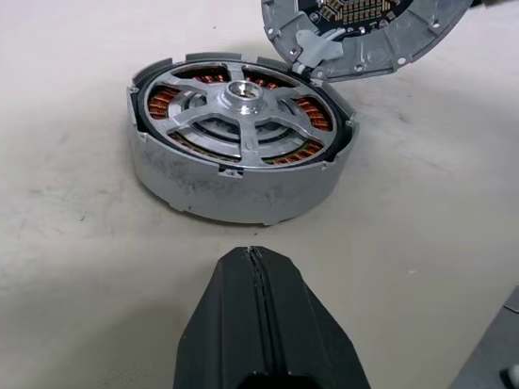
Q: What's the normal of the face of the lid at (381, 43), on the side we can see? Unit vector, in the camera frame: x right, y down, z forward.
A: (-0.39, 0.01, -0.92)
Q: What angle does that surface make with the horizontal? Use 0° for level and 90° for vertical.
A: 59°
